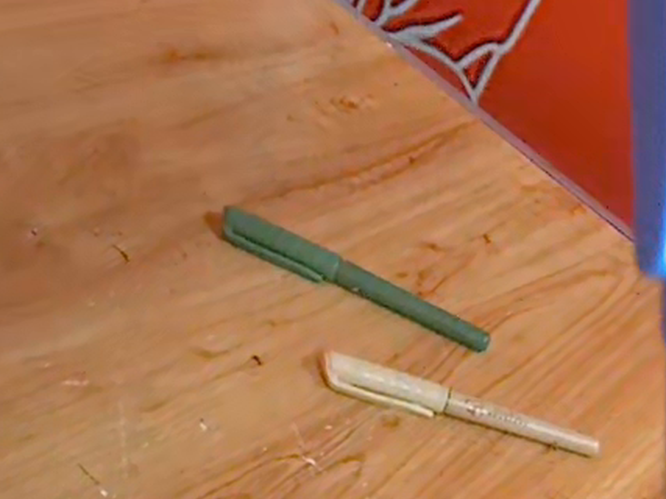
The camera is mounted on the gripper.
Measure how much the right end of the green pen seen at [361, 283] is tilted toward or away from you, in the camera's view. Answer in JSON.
{"direction": "toward", "degrees": 3}
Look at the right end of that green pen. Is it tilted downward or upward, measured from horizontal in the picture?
Down.
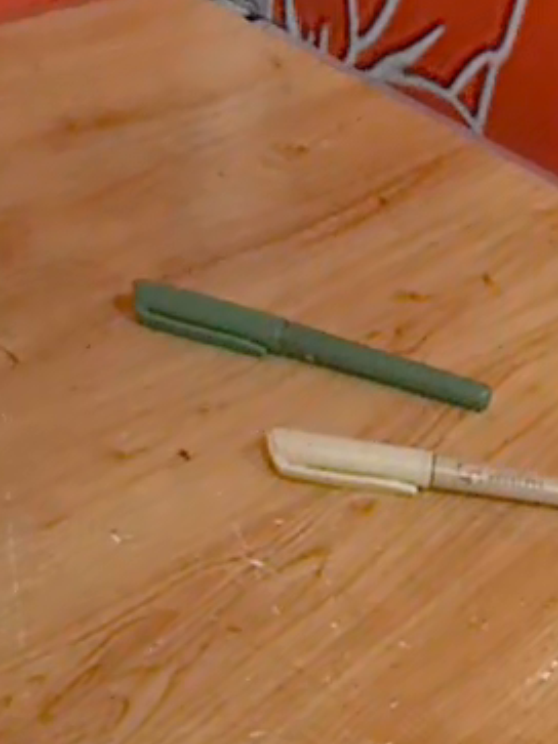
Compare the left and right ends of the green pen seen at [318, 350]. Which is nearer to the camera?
The right end.
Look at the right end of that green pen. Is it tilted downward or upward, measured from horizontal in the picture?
Down.
